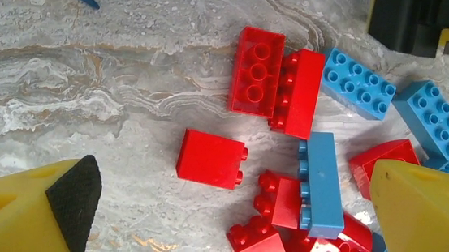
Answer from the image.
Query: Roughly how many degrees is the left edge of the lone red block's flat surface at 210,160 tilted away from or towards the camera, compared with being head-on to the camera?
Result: 6° towards the camera.
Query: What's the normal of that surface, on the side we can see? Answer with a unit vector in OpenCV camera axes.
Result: [0.15, 0.07, -0.99]
